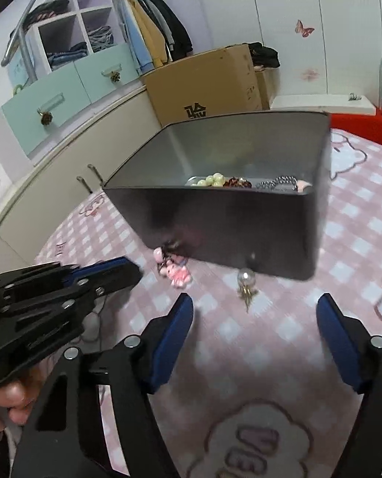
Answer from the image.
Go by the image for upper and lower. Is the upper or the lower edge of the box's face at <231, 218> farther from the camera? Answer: The lower edge.
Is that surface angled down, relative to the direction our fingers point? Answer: Yes.
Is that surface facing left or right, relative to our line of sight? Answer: Left.
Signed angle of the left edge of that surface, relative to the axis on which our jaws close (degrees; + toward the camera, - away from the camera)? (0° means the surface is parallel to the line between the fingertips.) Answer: -19
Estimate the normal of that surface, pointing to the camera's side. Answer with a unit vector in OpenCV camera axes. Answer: (-0.46, 0.76, -0.45)
